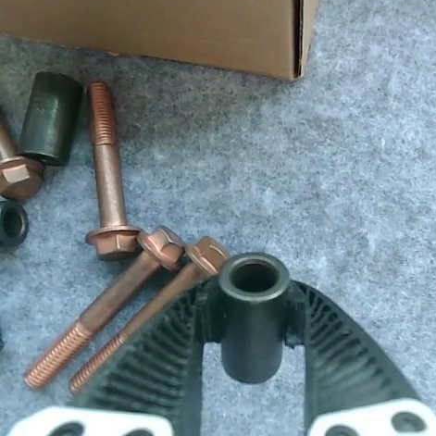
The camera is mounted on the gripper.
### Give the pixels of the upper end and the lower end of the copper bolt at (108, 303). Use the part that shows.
(175, 234) and (29, 385)

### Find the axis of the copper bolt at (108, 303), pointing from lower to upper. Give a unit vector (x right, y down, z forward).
[0.68, -0.72, -0.13]

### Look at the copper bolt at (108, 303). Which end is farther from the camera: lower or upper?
Lower

